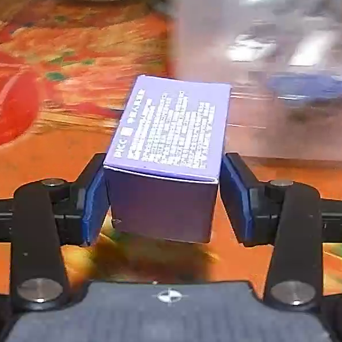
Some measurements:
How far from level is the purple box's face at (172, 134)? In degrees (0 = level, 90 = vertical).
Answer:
10°.
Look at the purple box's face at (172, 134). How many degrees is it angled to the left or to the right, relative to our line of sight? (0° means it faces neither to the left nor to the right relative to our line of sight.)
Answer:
1° to the right.
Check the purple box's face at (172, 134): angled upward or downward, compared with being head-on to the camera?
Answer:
Upward.
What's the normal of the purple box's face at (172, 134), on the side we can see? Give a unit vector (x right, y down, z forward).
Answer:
(0.01, -0.64, -0.77)
